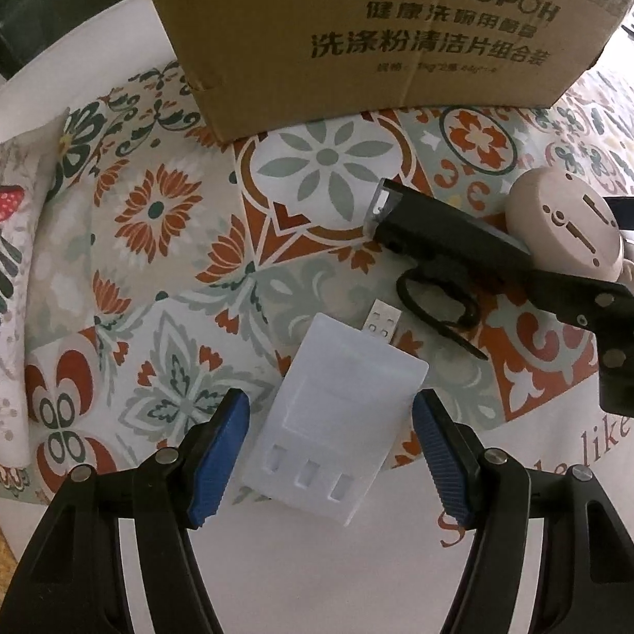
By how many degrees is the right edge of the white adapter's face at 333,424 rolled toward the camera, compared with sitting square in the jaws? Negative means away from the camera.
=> -1
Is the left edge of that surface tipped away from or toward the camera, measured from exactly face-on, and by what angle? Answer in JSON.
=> {"direction": "toward", "degrees": 3}
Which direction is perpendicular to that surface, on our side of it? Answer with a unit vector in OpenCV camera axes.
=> x=-0.01, y=-0.12, z=-0.99
